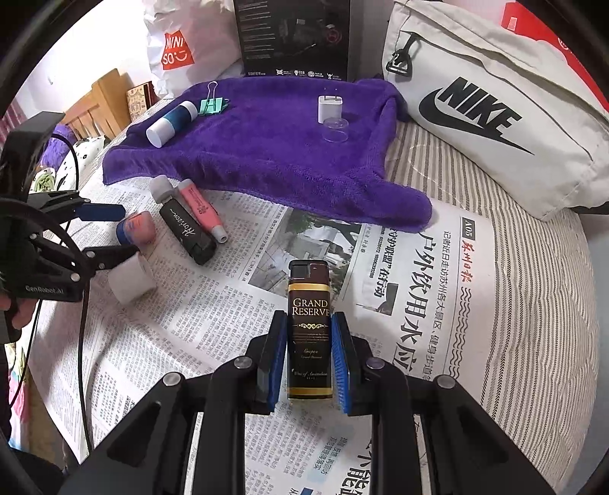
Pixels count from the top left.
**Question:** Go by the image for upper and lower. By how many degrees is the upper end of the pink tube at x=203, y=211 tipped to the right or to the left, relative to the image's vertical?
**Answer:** 35° left.

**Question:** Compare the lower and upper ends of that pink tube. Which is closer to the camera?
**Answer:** Lower.

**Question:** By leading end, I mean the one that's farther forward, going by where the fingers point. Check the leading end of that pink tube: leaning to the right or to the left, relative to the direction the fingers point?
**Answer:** Left.

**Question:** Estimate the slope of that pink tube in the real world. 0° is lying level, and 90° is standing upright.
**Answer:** 3°.

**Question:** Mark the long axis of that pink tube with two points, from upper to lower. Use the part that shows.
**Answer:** x=182, y=180 and x=225, y=242

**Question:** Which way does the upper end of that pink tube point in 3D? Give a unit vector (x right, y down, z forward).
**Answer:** (-0.65, -0.65, 0.39)

